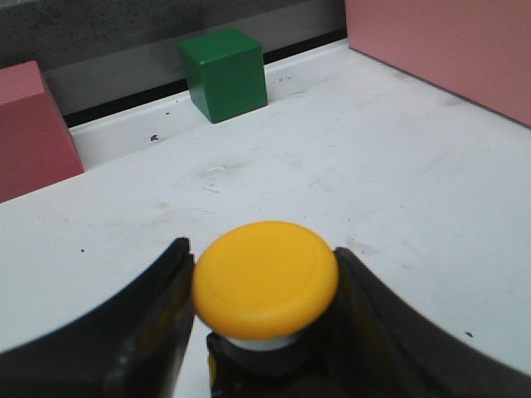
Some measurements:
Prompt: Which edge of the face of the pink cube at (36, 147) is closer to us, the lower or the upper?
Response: The upper edge.

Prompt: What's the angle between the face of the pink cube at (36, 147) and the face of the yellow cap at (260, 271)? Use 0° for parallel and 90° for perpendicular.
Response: 87 degrees.

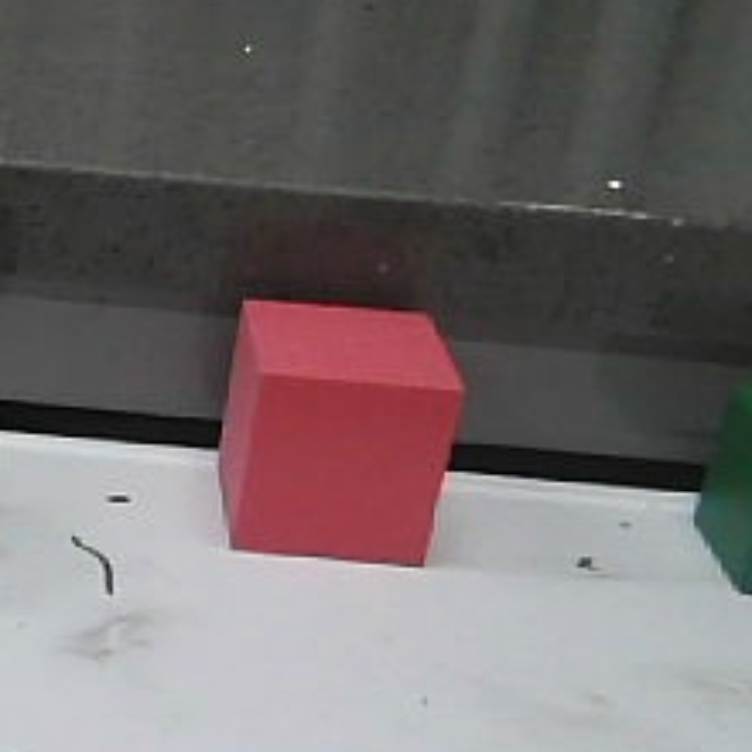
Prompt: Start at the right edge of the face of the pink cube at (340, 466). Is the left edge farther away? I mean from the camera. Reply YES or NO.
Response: NO

